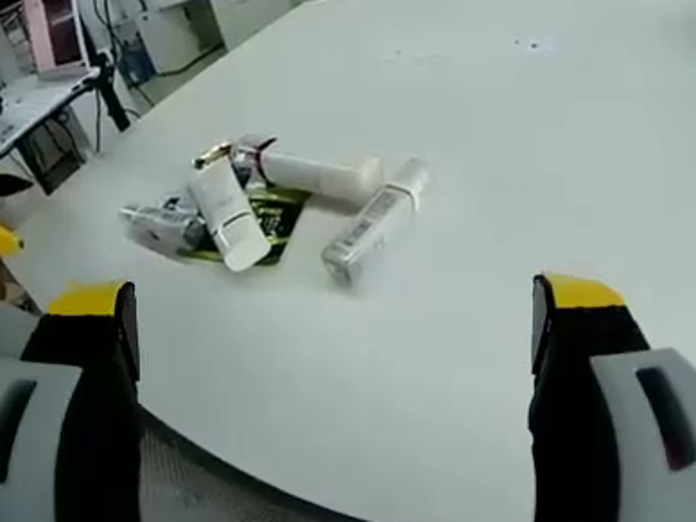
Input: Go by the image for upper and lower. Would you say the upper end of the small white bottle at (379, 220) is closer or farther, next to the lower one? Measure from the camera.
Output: Farther
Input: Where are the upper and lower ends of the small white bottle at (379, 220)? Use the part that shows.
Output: (426, 163) and (331, 274)
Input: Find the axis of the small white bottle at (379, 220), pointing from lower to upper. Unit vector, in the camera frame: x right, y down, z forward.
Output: [0.60, -0.69, 0.39]
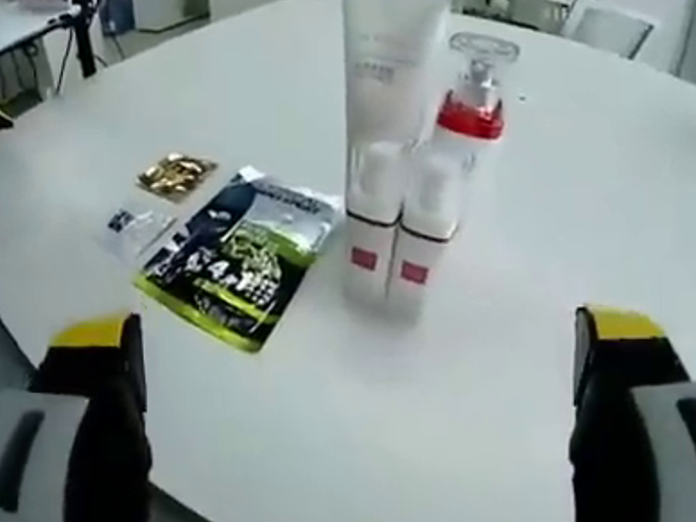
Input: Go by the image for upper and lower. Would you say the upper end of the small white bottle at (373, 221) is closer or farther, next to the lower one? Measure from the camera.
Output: Closer
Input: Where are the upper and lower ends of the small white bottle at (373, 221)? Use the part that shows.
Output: (383, 141) and (362, 300)
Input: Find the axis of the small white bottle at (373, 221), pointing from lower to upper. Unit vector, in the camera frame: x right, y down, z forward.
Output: [0.07, -0.73, -0.68]
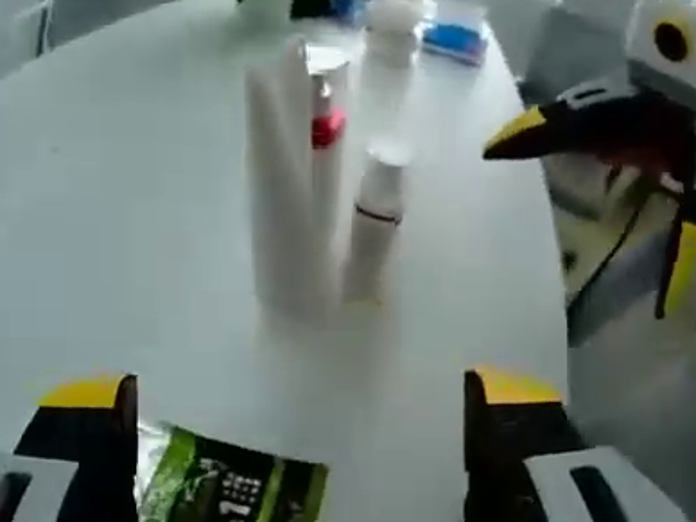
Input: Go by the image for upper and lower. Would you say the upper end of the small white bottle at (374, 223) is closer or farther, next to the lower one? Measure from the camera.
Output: Closer
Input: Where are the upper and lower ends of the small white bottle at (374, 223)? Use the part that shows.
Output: (391, 144) and (355, 302)
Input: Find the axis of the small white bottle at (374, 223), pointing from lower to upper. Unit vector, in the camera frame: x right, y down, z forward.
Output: [0.14, -0.70, -0.70]
